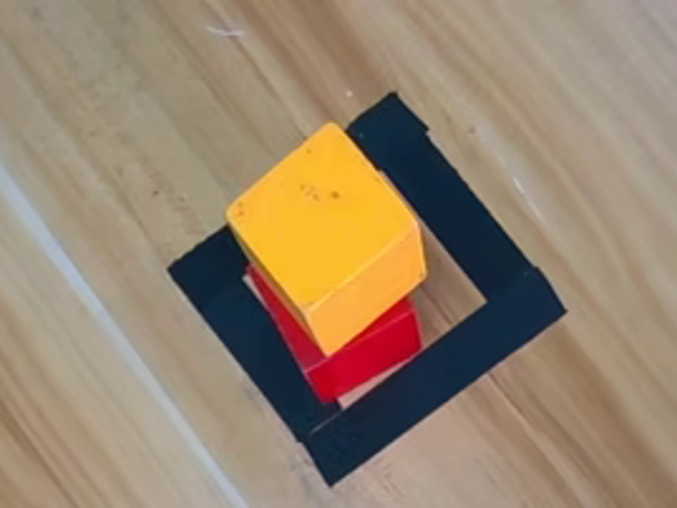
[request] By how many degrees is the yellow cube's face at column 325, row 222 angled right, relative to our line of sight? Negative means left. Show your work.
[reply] Normal (right, down, forward): (-0.14, -0.40, -0.91)
Result: -10
